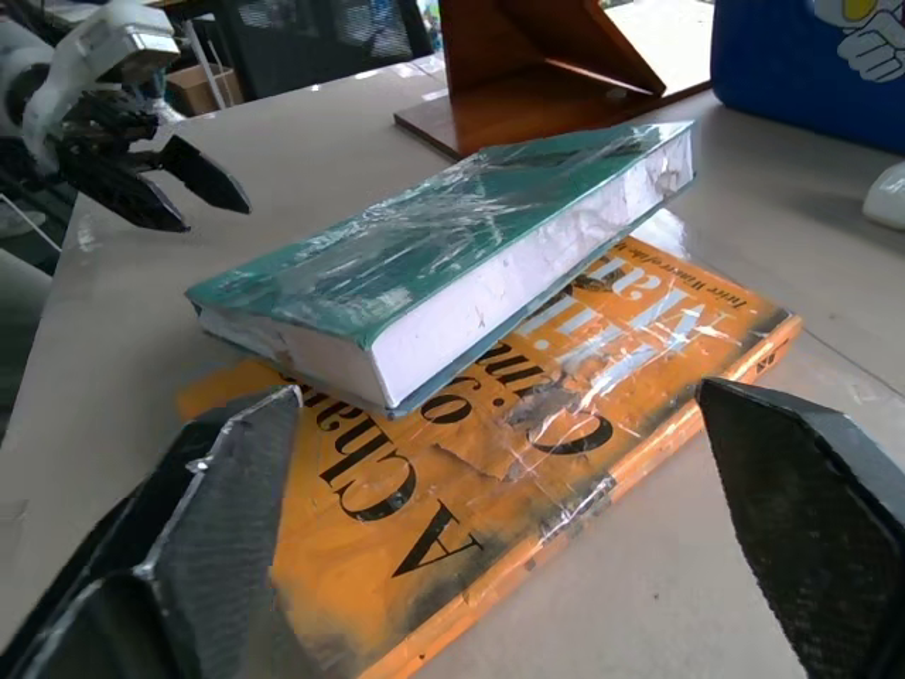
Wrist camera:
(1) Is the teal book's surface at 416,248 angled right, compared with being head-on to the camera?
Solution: No.
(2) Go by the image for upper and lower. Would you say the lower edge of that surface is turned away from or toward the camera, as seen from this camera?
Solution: Toward.
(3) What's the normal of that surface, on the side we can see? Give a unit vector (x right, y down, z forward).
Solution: (-0.28, -0.84, -0.46)
